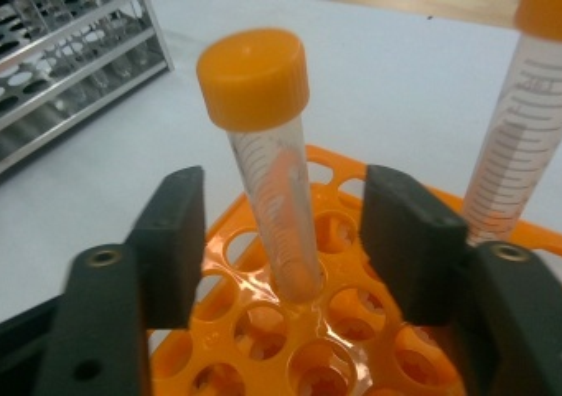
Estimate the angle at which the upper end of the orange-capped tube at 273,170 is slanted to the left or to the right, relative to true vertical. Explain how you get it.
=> Ends: upper 241,32; lower 305,301
Axis, lower to upper (right, down, forward): (-0.15, -0.65, -0.75)
Up: (-0.11, -0.63, -0.77)
Result: 2 degrees left.
